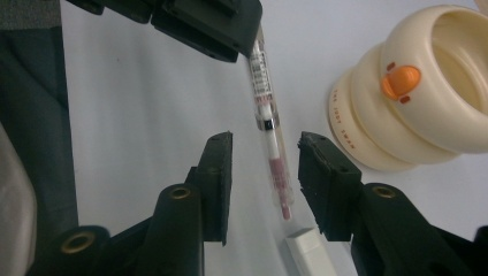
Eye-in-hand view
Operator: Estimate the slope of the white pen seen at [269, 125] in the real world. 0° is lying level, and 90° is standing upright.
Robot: 26°
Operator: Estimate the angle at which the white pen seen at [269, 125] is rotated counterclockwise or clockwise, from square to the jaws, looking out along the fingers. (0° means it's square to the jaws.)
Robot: counterclockwise by 13°
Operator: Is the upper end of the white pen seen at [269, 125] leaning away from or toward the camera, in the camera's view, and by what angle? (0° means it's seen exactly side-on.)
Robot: toward the camera by 12°
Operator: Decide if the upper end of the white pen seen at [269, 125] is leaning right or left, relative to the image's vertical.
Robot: left
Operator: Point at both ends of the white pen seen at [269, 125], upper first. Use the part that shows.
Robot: [250, 29] and [288, 219]
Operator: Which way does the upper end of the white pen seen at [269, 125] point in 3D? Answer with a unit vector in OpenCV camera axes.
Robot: [-0.21, -0.95, -0.21]
